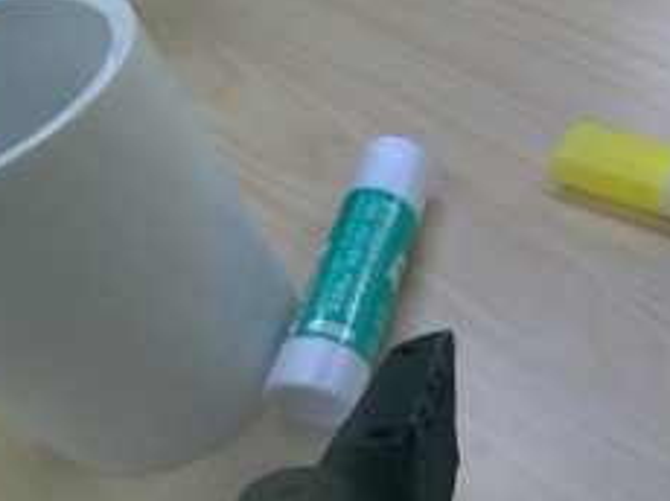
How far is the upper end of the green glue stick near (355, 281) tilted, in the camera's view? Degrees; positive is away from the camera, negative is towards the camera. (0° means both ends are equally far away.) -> 37
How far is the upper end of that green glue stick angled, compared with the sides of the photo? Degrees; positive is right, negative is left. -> 20
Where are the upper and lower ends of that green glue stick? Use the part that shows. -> (405, 140) and (305, 422)
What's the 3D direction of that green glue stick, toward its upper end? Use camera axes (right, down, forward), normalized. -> (0.30, -0.74, 0.60)
